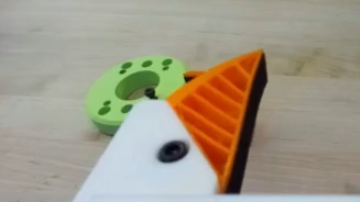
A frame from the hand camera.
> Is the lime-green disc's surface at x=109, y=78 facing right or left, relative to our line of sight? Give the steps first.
Normal (right, down, forward): [-0.29, -0.67, -0.68]
Result: left
